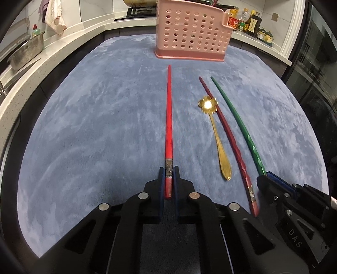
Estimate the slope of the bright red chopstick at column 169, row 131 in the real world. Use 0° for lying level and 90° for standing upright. 1°
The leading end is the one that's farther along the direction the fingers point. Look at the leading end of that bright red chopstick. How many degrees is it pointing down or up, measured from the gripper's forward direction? up by 43°
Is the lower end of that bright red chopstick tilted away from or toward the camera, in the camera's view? toward
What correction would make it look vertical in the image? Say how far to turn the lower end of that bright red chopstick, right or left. 0°
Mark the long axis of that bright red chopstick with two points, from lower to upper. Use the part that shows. column 168, row 198 and column 169, row 65
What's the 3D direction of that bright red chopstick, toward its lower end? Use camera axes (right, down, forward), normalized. [-0.01, 0.85, -0.53]
